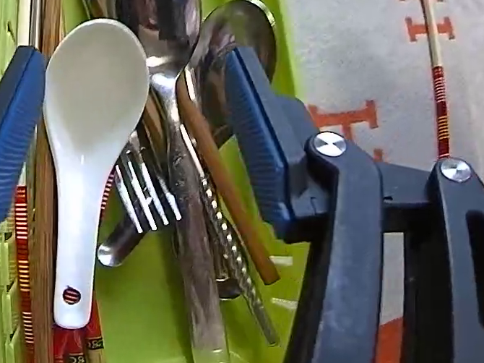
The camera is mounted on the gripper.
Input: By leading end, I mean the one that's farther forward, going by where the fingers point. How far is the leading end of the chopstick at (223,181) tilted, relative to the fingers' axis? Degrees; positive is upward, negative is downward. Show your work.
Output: Ends: upper (173,77); lower (273,283)
Axis, lower to upper (right, down, forward): (-0.44, -0.89, -0.08)
Fingers: (-0.23, -0.71, 0.67)
Result: 42
